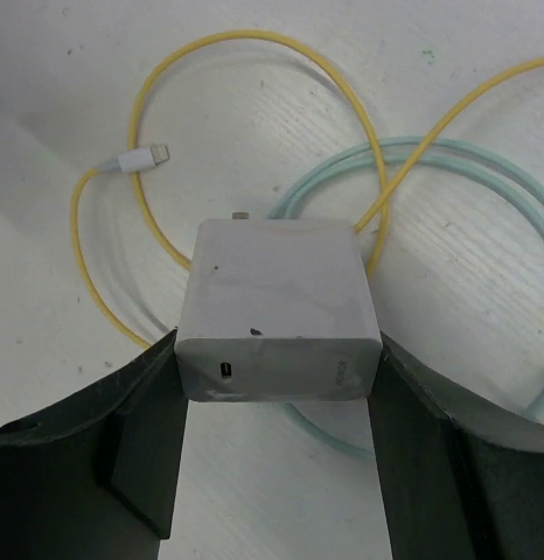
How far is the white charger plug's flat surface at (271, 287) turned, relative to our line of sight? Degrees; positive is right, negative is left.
1
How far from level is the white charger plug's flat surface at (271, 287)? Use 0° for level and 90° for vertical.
51 degrees
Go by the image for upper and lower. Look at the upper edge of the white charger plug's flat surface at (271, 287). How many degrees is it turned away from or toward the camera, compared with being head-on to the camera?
47 degrees away
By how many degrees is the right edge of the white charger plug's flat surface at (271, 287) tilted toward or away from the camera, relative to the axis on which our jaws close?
2 degrees away
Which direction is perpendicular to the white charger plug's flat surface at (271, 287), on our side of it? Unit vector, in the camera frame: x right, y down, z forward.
[0.01, -0.74, -0.67]
